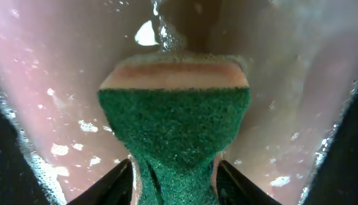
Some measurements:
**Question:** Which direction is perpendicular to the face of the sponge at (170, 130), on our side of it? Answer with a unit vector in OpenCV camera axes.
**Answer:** [0.01, 0.43, -0.90]

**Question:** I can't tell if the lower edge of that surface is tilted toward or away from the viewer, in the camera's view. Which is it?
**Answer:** away

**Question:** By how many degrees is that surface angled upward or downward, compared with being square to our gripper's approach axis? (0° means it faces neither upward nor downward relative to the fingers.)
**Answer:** down by 1 deg

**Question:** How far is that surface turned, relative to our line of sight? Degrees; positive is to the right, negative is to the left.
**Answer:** -2

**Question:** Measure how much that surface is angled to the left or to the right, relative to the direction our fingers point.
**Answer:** 0 deg

